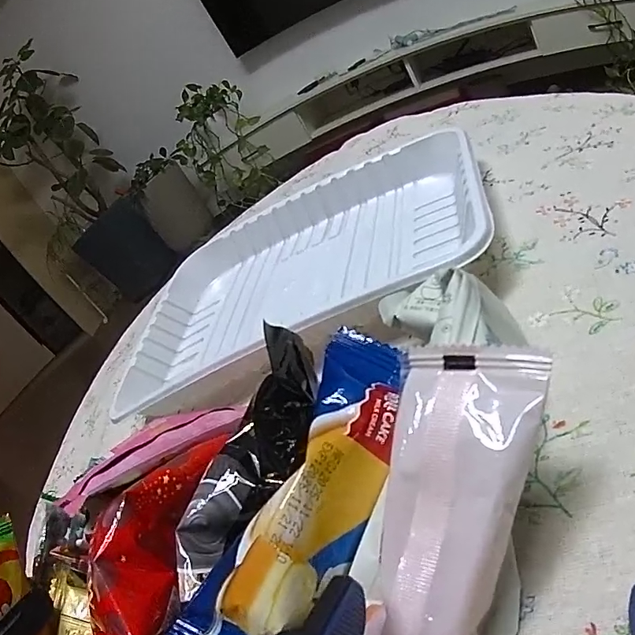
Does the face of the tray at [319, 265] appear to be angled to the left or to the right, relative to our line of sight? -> left
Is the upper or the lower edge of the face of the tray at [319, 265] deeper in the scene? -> upper
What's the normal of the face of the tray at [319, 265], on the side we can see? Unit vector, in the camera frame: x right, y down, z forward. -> x=-0.54, y=-0.70, z=-0.47
